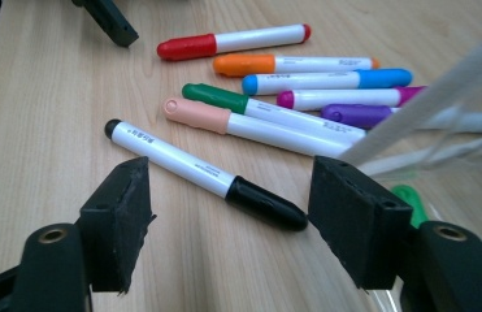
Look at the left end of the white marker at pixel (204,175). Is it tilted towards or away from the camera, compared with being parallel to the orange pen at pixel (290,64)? away
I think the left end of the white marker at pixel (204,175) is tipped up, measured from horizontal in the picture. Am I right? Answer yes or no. yes
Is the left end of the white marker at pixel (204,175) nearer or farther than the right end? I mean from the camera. farther
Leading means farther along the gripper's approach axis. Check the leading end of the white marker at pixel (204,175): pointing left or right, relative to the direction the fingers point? left
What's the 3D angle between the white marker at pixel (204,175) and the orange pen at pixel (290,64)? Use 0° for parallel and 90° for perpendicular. 31°
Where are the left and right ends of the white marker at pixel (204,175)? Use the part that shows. (105,125) and (306,225)
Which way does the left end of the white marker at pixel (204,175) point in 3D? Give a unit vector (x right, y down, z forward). [-0.90, -0.42, 0.11]
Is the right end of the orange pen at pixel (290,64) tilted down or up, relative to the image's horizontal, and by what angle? 0°
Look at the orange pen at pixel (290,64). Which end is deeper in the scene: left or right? right
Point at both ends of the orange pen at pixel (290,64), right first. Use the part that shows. (378,65) and (213,64)
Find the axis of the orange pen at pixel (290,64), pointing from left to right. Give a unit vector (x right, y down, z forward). [0.98, -0.02, 0.19]
